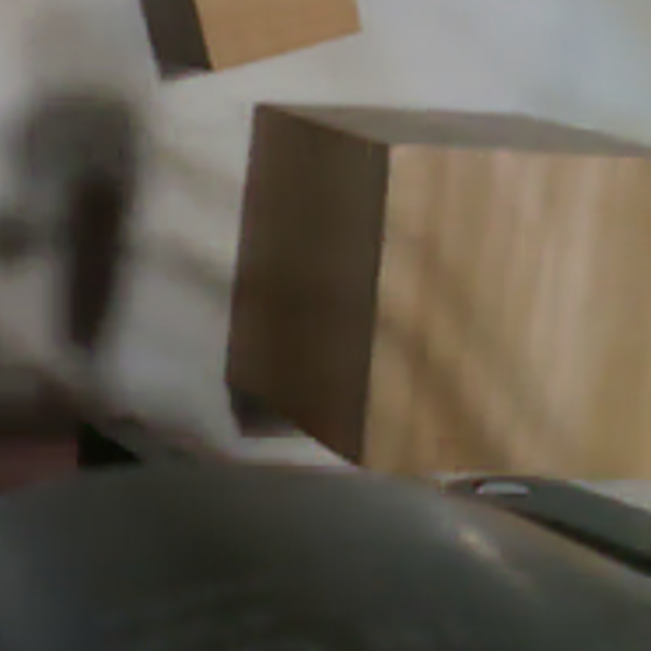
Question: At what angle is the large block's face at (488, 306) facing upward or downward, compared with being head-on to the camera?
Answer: Downward by 17°

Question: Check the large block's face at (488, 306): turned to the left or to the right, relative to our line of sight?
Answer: To the right

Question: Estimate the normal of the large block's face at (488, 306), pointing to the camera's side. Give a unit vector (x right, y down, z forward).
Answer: (0.43, 0.27, -0.86)

